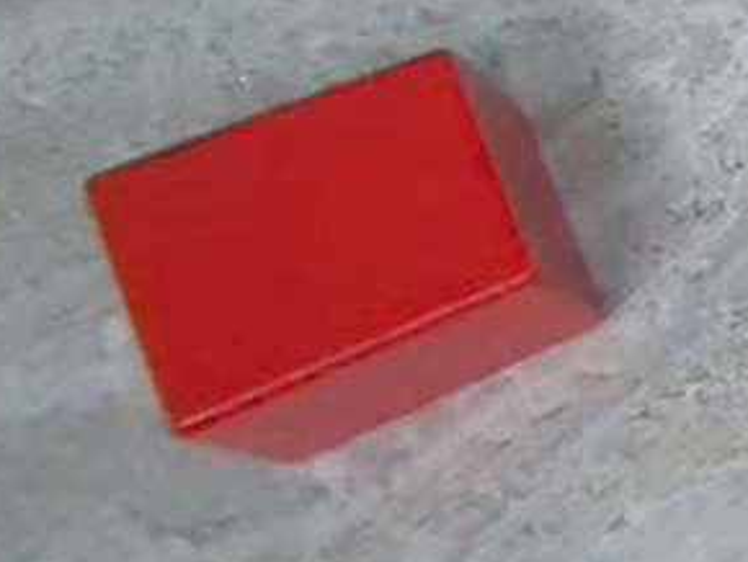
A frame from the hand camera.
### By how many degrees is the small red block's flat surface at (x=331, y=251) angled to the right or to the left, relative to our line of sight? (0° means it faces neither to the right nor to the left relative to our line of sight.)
Left by 20°.

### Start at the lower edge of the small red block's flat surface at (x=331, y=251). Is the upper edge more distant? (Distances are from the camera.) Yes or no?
Yes.

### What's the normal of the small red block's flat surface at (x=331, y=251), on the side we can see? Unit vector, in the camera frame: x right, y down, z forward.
[-0.32, -0.18, -0.93]

